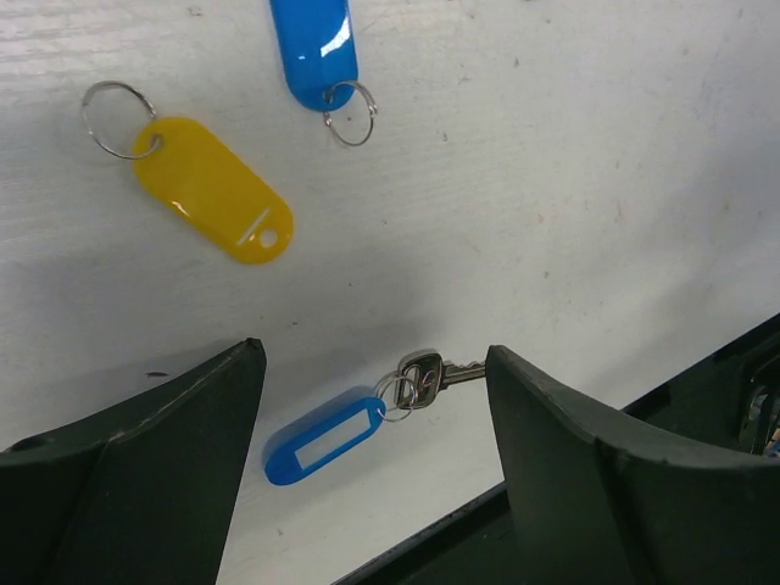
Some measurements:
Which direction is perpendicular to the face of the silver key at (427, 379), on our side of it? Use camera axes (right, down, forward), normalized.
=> (0.51, 0.30, -0.80)
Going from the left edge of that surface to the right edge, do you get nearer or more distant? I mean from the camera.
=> more distant
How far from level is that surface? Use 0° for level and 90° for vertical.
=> 0°
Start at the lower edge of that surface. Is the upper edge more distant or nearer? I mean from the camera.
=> nearer
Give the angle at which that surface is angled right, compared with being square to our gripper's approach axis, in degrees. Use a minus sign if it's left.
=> 35
